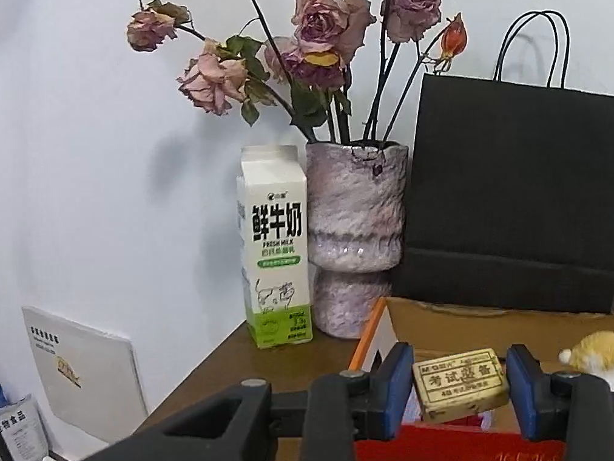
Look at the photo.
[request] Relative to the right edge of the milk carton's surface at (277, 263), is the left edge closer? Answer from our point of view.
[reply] Yes
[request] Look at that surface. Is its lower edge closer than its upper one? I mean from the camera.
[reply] No
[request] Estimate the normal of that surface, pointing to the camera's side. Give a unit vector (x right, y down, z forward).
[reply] [0.28, 0.22, -0.93]
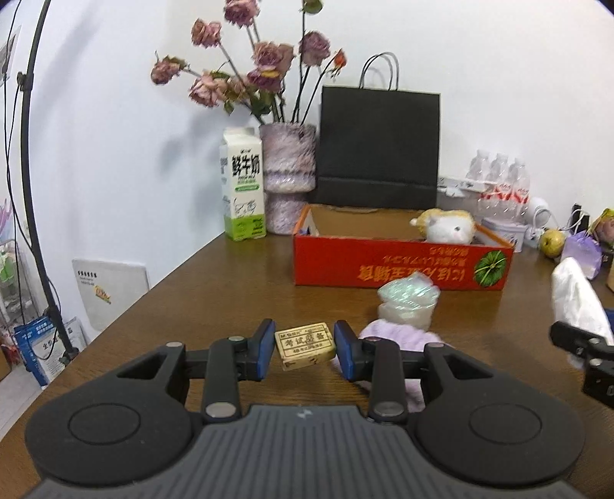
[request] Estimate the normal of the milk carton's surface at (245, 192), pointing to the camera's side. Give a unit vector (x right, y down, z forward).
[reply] [0.50, 0.27, -0.82]
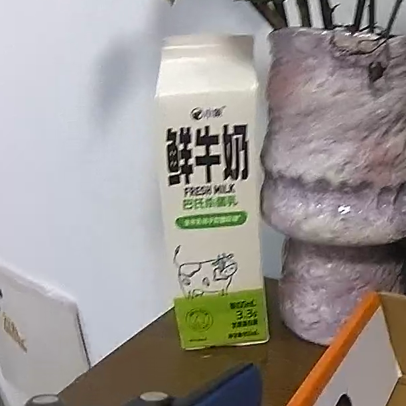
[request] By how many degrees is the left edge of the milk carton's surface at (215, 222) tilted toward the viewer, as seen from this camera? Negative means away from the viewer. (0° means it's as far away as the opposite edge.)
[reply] 0
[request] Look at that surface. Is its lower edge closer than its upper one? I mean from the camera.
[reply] No
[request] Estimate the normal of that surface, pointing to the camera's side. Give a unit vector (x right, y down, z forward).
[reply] [-0.02, 0.29, -0.96]
